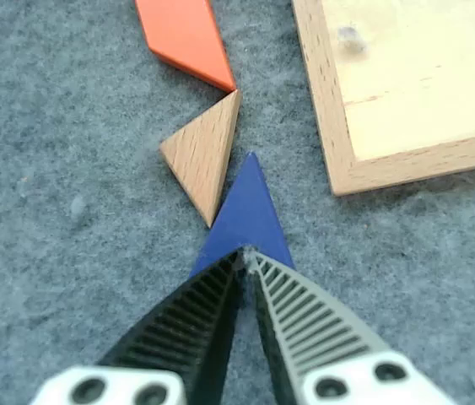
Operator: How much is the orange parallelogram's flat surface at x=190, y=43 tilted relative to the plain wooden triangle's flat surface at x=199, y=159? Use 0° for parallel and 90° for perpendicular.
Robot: 2 degrees.
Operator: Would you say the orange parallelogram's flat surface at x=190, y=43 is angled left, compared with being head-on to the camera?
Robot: Yes.
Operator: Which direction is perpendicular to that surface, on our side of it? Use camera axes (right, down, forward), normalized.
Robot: x=-0.21, y=-0.03, z=-0.98
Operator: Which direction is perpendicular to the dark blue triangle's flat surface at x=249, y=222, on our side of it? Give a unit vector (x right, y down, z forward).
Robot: x=-0.19, y=-0.05, z=-0.98
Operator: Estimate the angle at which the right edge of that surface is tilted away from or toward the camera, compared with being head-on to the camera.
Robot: 9 degrees toward the camera.
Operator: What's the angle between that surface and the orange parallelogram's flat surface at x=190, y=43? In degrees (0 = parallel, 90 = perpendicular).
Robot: 1 degree.
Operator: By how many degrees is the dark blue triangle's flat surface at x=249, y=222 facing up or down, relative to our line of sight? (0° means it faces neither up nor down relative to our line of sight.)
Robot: 0 degrees.
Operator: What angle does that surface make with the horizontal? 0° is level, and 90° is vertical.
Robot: 1 degree.
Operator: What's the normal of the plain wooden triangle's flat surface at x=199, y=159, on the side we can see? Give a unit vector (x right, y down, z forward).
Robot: x=-0.20, y=-0.05, z=-0.98
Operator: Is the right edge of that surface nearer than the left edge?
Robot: Yes.
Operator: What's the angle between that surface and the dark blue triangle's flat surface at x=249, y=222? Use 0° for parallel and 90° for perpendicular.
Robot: 0 degrees.
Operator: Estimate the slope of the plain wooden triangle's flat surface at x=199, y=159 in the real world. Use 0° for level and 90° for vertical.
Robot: 1 degree.
